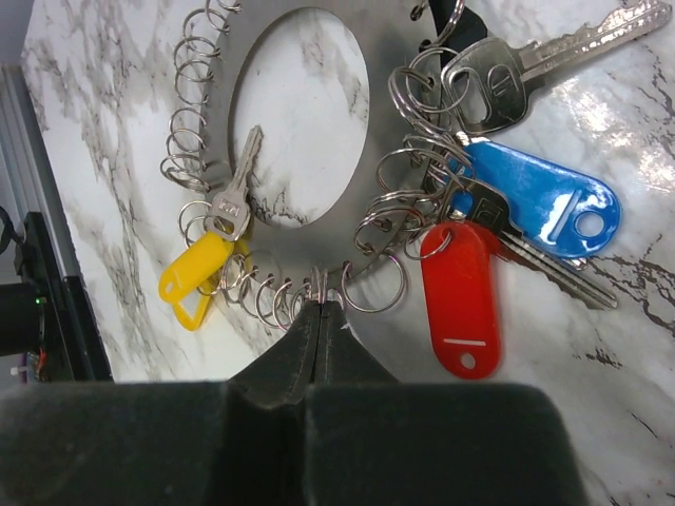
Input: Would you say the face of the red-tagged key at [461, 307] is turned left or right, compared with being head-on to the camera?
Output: Left
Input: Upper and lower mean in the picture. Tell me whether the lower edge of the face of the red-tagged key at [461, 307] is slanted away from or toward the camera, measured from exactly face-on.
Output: Away
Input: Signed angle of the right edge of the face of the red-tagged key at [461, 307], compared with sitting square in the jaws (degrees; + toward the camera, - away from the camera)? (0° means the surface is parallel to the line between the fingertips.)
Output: 37
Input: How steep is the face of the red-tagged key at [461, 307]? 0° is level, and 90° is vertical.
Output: 8 degrees
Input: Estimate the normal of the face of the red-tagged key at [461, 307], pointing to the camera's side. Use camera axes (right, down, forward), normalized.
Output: [-0.61, 0.17, -0.77]
